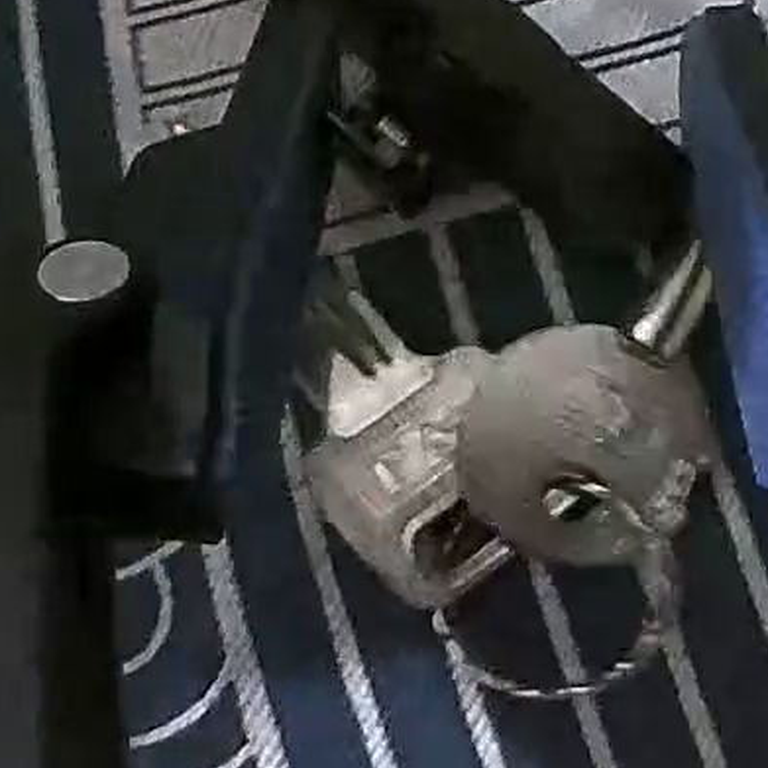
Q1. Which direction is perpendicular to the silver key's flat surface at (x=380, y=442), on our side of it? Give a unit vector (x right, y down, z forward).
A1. [-0.11, -0.14, -0.98]

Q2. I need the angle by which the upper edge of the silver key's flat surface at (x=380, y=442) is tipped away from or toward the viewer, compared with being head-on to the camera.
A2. 5° away.

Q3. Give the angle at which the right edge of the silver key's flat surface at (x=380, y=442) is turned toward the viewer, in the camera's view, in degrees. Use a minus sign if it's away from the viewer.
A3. 6

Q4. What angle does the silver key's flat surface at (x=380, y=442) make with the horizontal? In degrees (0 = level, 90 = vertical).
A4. 3°.

